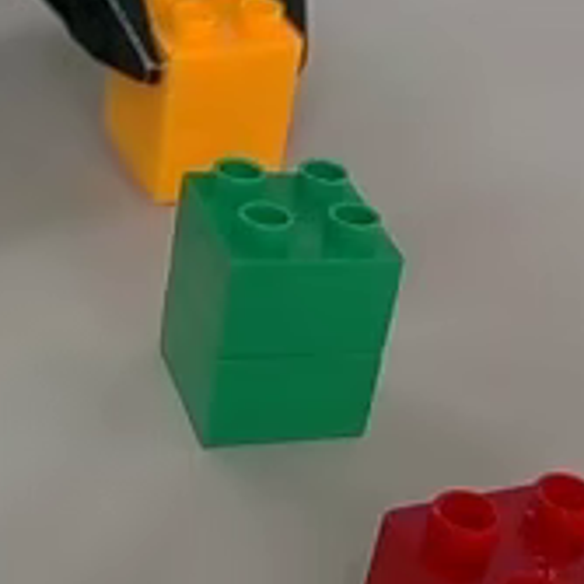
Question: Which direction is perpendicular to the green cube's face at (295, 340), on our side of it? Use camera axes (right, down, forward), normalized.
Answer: x=0.30, y=0.52, z=-0.80

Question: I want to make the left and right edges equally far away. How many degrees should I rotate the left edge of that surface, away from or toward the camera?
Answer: Turn it 21° away from the camera

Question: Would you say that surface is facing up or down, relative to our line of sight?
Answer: Down

